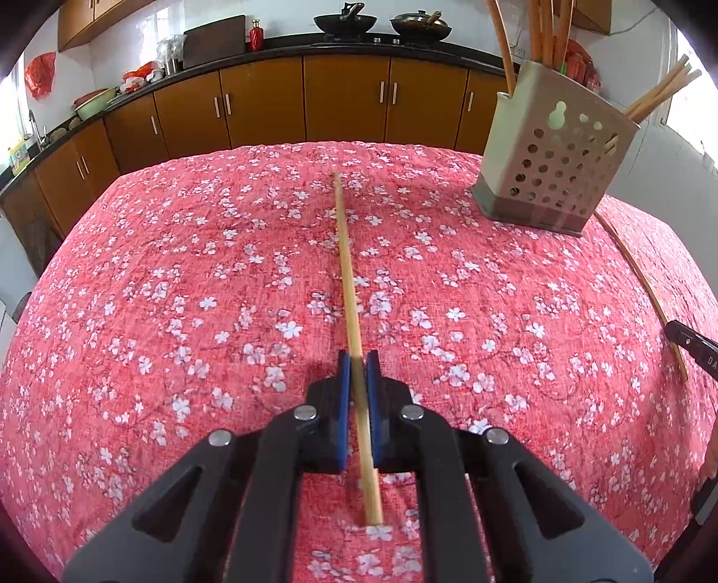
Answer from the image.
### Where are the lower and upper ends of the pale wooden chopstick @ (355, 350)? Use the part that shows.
(375, 525) and (337, 172)

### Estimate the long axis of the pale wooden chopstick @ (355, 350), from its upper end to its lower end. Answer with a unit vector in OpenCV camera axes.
[0.10, 0.78, -0.62]

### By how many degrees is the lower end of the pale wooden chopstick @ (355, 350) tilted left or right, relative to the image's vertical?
6 degrees right

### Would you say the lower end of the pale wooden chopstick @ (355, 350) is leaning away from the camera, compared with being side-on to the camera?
No

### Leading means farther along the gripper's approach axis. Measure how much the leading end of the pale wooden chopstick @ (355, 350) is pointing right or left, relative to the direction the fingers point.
7 degrees left

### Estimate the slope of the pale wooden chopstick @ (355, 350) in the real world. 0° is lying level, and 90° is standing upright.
0 degrees

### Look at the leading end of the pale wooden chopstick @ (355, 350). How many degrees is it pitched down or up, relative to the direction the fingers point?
36 degrees up

